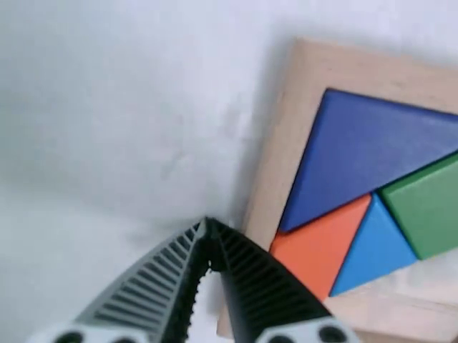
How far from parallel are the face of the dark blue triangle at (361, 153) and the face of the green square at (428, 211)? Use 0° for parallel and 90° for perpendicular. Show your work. Normal (right, down, forward): (-0.03, 0.51, -0.86)
Other normal: (-0.05, 0.52, -0.86)
Result: 1 degree
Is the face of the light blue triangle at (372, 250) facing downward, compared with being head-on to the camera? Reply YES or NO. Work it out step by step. Normal (right, down, forward): (-0.05, 0.51, -0.86)
Result: YES
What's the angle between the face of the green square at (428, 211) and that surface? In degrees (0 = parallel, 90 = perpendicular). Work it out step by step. Normal (right, down, forward): (-0.05, 0.52, -0.86)
Other normal: (-0.05, 0.51, -0.86)
Result: 0 degrees
